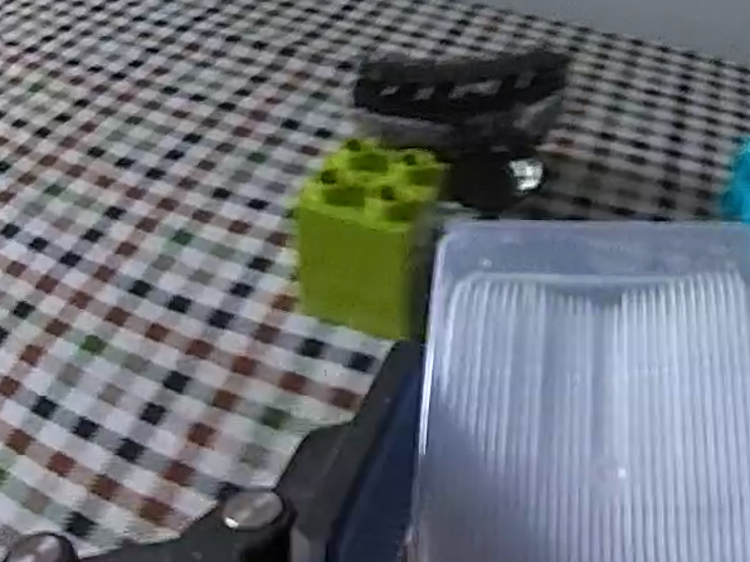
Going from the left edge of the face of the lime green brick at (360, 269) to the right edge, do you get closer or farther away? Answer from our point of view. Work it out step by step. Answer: Normal (right, down, forward): [-0.36, 0.63, -0.69]
Result: Closer.
